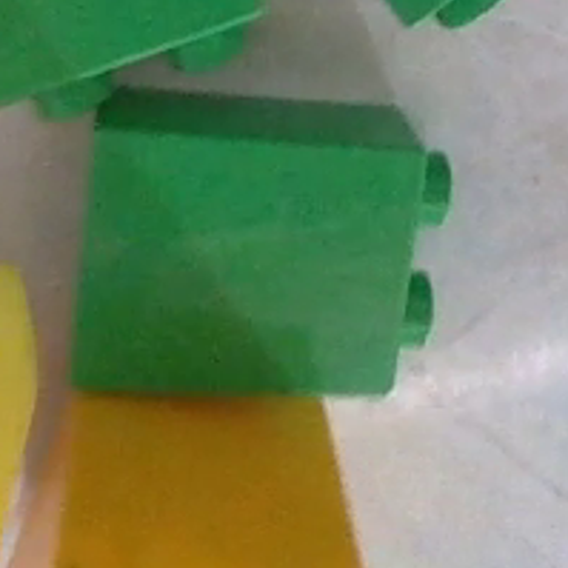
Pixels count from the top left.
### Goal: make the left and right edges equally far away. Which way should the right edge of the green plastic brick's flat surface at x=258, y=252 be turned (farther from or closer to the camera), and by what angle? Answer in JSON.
{"turn": "closer", "degrees": 6}

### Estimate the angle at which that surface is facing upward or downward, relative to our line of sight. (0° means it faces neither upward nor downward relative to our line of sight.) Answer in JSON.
{"direction": "down", "degrees": 26}

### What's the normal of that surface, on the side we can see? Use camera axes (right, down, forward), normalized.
(0.11, 0.46, -0.88)

